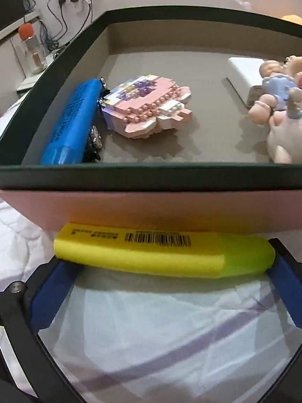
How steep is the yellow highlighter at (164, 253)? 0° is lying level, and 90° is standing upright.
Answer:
4°
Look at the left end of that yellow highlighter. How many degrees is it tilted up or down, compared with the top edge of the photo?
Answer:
4° up
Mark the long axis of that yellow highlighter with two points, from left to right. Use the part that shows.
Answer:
(54, 239) and (275, 254)
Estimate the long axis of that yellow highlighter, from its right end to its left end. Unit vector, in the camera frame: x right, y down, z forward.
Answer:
[-1.00, -0.08, 0.05]
